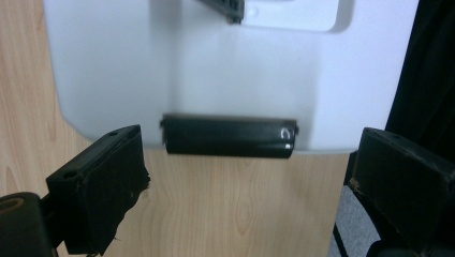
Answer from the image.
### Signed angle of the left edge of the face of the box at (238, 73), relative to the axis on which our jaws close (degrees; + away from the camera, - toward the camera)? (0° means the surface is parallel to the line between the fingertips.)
-4

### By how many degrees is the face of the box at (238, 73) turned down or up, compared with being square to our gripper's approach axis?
3 degrees up

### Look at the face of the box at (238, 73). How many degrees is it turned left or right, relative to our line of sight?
6 degrees right

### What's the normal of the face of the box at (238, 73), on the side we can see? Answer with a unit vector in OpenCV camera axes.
(0.06, 0.24, -0.97)

